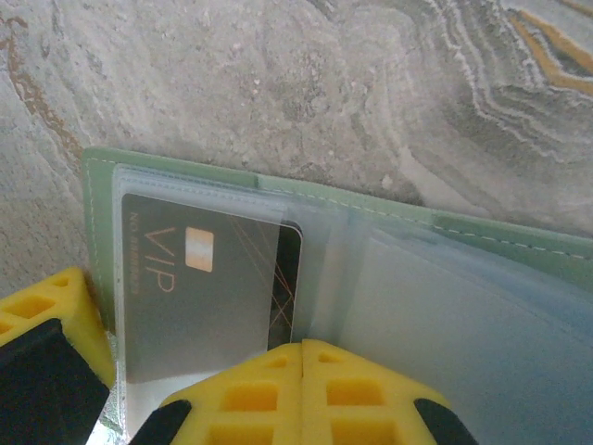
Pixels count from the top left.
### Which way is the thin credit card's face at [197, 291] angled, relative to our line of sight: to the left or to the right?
Left

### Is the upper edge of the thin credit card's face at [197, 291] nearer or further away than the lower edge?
Nearer

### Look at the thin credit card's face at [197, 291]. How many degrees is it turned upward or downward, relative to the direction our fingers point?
12 degrees up

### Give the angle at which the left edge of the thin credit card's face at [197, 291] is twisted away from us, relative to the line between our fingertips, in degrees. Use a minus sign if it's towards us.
20

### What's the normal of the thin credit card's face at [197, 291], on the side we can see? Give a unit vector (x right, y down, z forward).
(-0.35, 0.22, -0.91)

